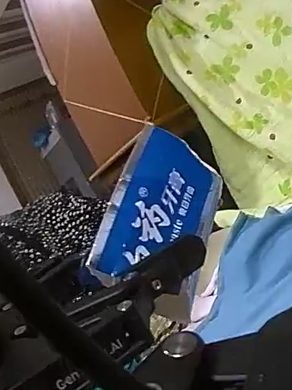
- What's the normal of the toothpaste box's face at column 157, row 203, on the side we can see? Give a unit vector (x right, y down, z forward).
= [0.24, -0.23, -0.94]
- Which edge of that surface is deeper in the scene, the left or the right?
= right
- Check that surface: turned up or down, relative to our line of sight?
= up
